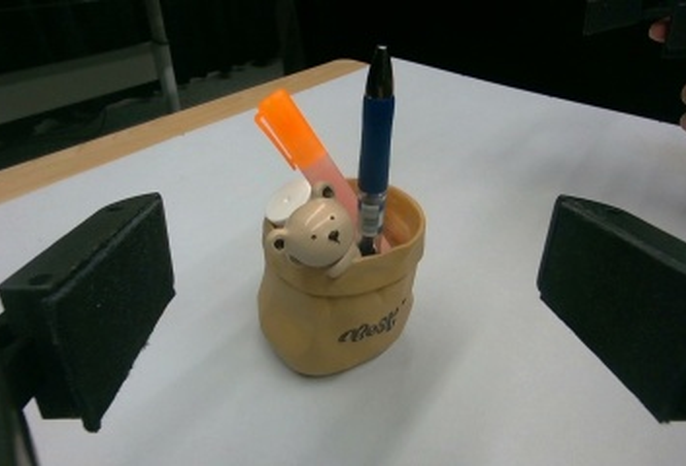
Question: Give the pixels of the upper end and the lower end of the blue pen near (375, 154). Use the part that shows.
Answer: (382, 45) and (367, 255)

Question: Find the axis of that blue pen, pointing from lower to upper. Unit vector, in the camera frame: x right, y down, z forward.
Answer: [0.02, -0.80, -0.60]

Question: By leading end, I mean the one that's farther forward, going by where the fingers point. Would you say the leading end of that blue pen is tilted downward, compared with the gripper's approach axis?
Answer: yes

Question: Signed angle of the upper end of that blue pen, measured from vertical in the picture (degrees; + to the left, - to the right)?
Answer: -4

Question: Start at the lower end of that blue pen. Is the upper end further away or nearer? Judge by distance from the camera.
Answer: nearer

